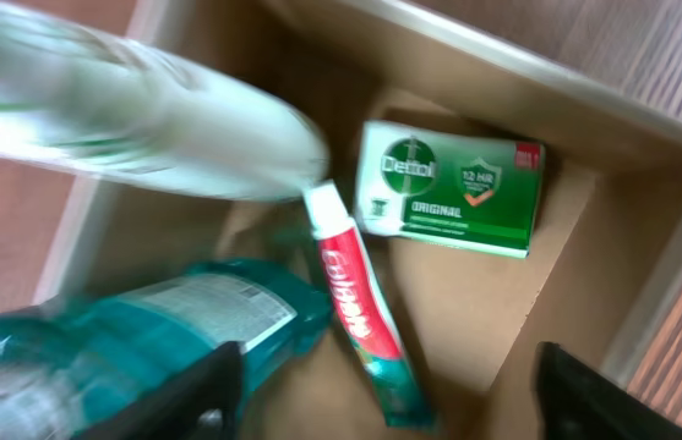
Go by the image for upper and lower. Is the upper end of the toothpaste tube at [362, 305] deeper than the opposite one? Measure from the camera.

No.

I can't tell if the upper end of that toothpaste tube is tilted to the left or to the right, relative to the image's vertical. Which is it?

To the left.

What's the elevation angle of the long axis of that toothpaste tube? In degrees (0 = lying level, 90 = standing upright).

13°.

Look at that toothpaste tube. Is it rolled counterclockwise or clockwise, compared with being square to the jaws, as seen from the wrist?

Counterclockwise.

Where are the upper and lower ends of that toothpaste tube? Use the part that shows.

[317, 186] and [412, 436]

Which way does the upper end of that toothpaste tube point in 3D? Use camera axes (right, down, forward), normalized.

x=-0.34, y=-0.92, z=-0.20

